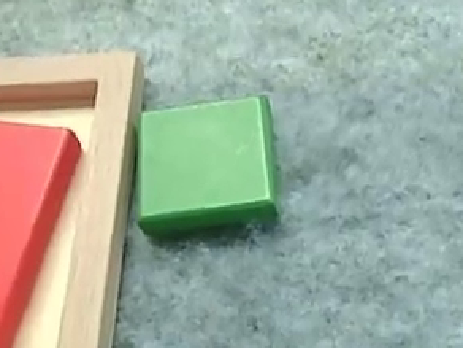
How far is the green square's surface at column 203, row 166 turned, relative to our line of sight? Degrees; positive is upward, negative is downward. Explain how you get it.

Normal (right, down, forward): x=-0.21, y=-0.54, z=-0.82
Result: 34

